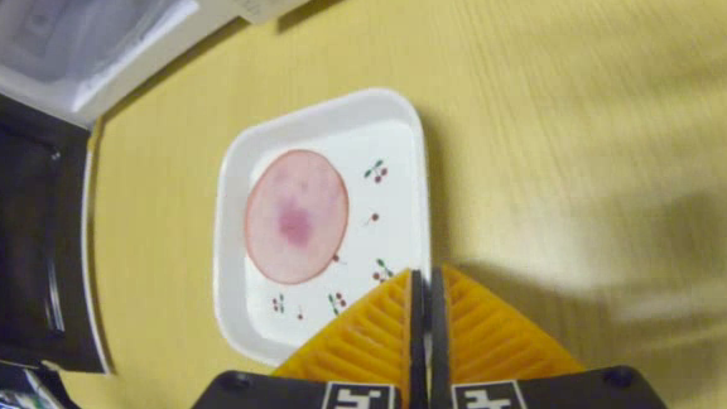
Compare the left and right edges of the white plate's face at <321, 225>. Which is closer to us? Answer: right
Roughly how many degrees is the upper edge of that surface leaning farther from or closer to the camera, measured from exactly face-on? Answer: 4° farther
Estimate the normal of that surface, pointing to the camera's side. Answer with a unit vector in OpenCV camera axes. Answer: (-0.56, -0.10, -0.82)
